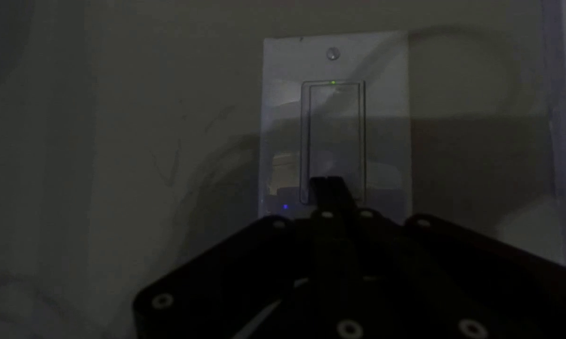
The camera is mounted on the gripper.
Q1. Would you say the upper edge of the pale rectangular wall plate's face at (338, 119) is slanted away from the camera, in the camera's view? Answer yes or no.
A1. yes

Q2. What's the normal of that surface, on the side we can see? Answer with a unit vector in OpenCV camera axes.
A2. x=-0.14, y=-0.14, z=-0.98

